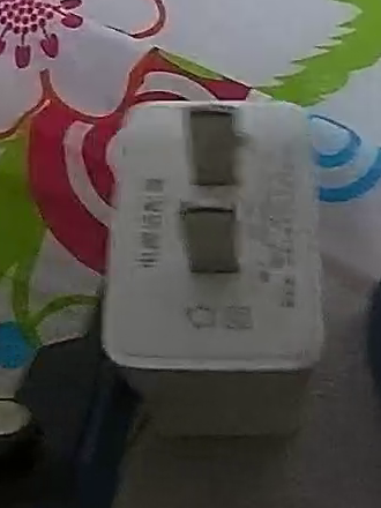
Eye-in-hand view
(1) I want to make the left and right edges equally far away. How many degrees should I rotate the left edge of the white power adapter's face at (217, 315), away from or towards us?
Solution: Turn it towards us by 4 degrees
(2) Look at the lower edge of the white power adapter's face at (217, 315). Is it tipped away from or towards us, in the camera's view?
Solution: Towards
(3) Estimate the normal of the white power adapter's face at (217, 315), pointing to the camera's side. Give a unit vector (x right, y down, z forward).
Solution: [-0.11, -0.39, -0.91]
